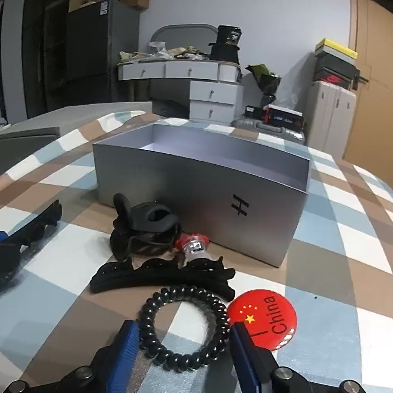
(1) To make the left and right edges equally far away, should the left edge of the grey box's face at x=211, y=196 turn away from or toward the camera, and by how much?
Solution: turn it 24° toward the camera
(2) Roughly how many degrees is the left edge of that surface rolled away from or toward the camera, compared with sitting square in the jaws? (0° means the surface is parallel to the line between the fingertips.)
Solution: 28° away from the camera
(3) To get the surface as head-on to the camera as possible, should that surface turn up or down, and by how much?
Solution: turn it 24° up
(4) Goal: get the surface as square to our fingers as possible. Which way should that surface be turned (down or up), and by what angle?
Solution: turn it 28° up
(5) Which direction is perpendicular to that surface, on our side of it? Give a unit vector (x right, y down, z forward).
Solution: [-0.43, 0.38, -0.82]
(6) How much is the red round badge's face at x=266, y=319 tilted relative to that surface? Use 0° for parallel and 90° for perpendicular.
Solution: 85°
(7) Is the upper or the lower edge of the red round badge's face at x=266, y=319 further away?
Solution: the upper edge
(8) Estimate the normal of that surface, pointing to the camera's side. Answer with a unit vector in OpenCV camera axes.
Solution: [0.04, -0.85, -0.53]
